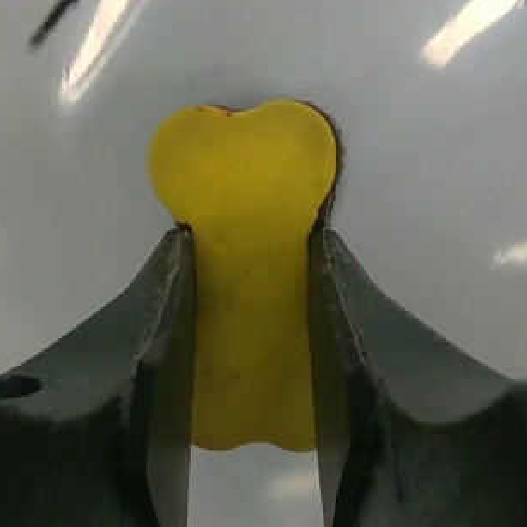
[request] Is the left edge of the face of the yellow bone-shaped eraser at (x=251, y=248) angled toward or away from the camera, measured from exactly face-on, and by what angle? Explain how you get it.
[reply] Normal (right, down, forward): x=-0.09, y=0.23, z=-0.97
Result: Away by 6°.
